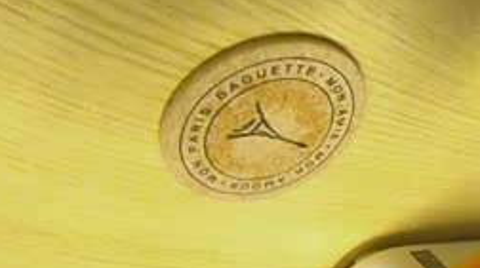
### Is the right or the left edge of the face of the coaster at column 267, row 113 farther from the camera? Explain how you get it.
Normal (right, down, forward): [0.45, 0.57, -0.68]
Result: right

